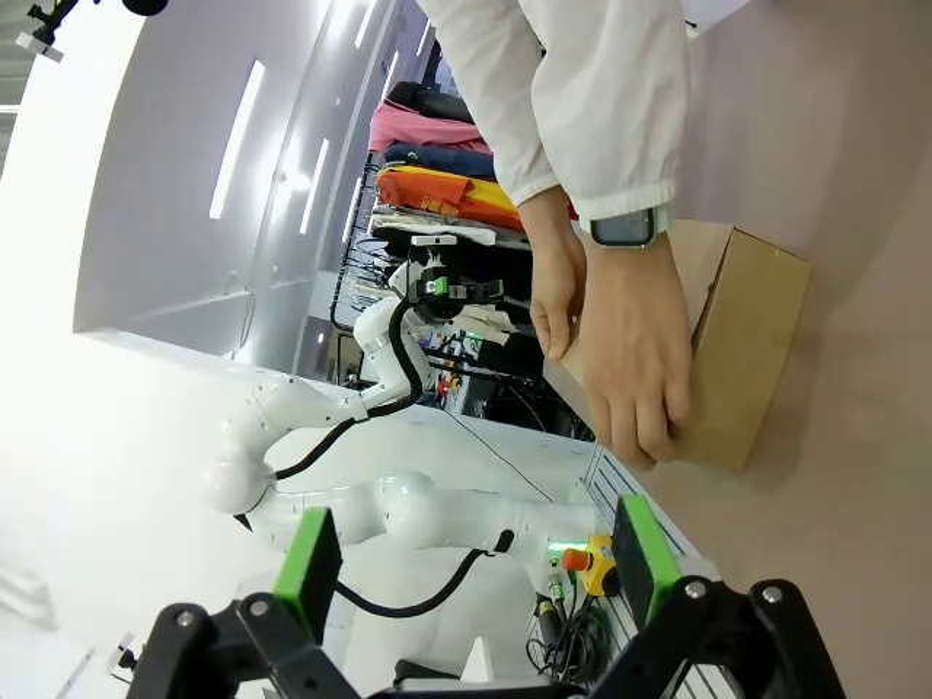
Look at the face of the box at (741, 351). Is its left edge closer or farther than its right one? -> Closer
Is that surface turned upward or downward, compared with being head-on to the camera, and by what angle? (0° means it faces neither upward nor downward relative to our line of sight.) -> Downward by 21°
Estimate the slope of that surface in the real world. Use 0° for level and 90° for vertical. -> 88°
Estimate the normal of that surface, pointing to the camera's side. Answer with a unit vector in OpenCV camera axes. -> (0.07, 0.29, -0.95)
